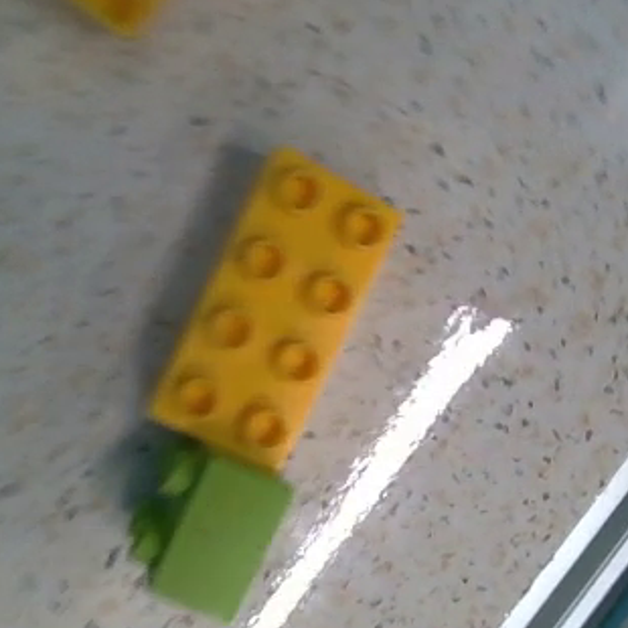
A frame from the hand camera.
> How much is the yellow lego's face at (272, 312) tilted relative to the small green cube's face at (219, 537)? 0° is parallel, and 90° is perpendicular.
2°
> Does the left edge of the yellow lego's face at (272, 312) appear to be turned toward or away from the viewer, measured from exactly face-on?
toward the viewer
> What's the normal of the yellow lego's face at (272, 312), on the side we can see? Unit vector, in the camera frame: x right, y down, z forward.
[0.22, 0.02, -0.97]
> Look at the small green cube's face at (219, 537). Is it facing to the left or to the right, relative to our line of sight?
to the right
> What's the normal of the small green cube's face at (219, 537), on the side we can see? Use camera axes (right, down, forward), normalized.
[0.26, 0.05, -0.97]
